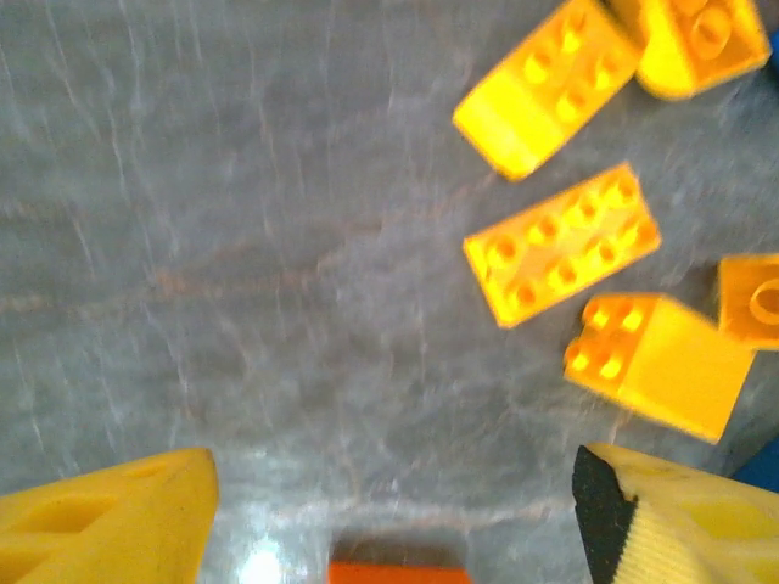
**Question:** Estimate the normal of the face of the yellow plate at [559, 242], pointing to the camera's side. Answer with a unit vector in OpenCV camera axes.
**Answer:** (0.18, -0.01, -0.98)

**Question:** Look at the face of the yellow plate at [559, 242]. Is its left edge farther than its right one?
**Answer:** no

